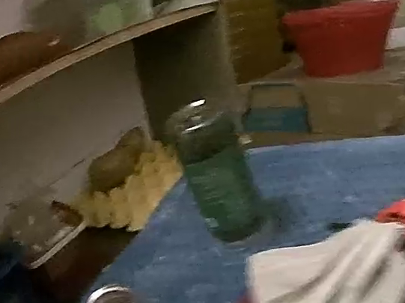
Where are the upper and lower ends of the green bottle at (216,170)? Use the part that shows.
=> (192,102) and (244,237)
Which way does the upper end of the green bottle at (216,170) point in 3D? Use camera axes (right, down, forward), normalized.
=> (-0.37, -0.85, -0.38)
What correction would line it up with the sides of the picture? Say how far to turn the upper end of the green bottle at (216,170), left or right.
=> turn it right by 21 deg
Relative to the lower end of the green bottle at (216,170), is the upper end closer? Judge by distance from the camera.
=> yep
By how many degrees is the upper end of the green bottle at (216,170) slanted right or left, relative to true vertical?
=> left by 5 deg
